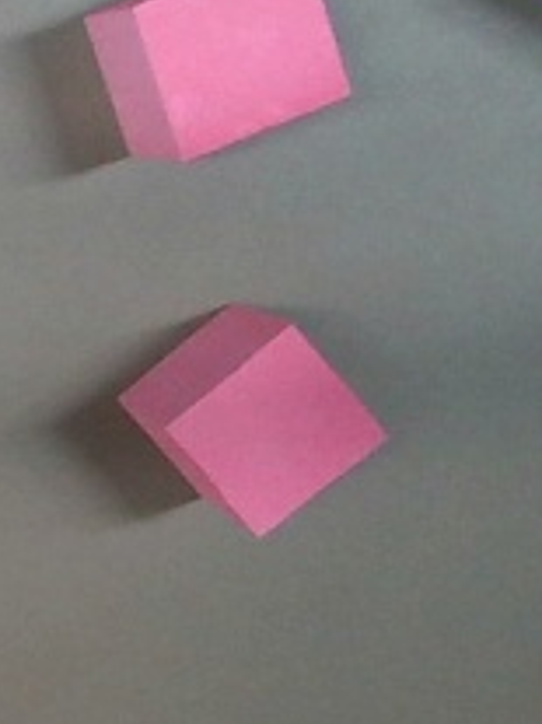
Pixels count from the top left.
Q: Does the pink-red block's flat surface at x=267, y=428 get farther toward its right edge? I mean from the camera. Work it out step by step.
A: Normal (right, down, forward): x=0.37, y=0.15, z=-0.91
Result: Yep
